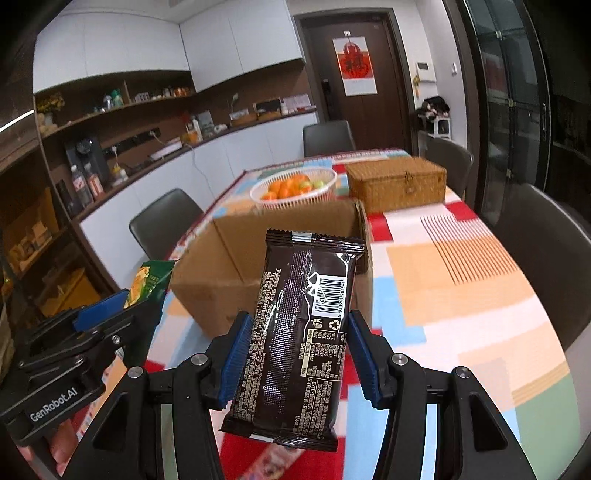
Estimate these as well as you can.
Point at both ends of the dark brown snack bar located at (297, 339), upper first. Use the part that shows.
(314, 231) and (278, 445)

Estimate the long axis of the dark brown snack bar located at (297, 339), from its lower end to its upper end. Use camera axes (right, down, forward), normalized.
[0.17, -0.87, 0.46]

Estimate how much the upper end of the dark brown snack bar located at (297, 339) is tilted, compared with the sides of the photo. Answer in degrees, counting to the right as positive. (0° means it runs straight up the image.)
9

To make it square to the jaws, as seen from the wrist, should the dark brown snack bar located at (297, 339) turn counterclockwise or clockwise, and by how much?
Turn it CCW by 12°

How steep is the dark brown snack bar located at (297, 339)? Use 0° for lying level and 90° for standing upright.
25°

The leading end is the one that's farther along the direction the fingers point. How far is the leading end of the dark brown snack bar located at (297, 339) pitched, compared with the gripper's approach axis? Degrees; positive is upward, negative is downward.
51

